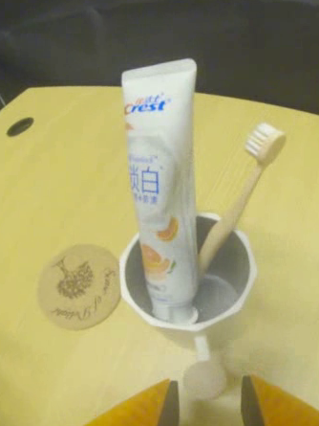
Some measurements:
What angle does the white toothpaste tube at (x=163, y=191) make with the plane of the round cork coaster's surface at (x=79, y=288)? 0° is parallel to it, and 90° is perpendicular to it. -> 52 degrees
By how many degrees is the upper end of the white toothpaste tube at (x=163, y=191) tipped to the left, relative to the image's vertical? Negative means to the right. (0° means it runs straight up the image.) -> 6
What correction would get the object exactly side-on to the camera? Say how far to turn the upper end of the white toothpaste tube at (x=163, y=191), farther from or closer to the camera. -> turn it farther from the camera by 15 degrees
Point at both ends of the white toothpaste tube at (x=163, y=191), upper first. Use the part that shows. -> (x=153, y=60) and (x=180, y=323)
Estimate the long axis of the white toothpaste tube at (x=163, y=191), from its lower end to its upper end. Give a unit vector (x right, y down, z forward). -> x=-0.10, y=-0.96, z=-0.27
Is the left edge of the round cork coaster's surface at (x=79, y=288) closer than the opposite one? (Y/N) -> N
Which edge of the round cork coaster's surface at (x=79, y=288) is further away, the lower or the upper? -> the upper edge
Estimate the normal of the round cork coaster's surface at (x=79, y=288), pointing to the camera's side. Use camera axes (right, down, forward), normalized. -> x=-0.21, y=-0.58, z=-0.79
